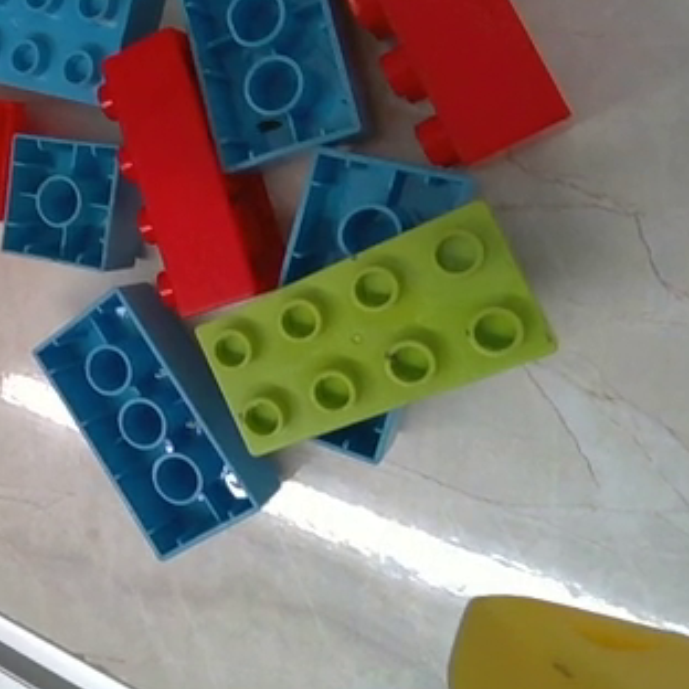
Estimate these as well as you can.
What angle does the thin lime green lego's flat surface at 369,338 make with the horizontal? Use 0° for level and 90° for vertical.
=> 1°
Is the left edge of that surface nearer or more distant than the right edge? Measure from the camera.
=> More distant
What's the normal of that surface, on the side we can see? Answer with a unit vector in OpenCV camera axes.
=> [-0.21, 0.13, -0.97]
